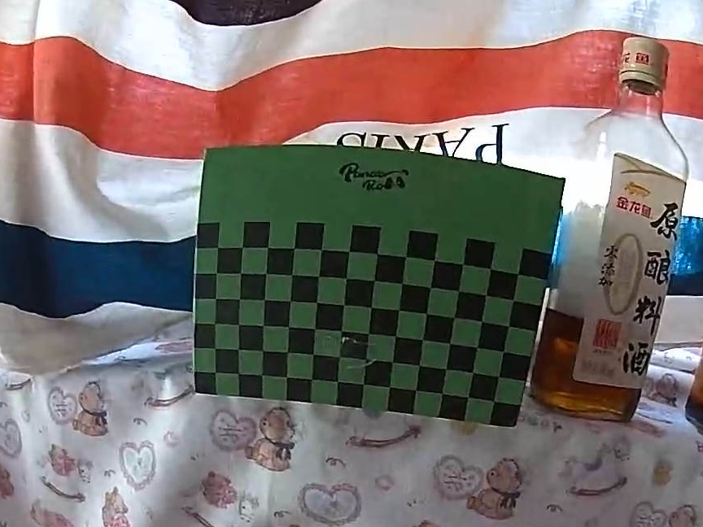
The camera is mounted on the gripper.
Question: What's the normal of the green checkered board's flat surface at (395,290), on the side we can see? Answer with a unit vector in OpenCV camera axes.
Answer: x=-0.14, y=0.07, z=-0.99

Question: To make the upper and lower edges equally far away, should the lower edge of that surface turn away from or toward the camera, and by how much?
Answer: turn it 7 degrees toward the camera

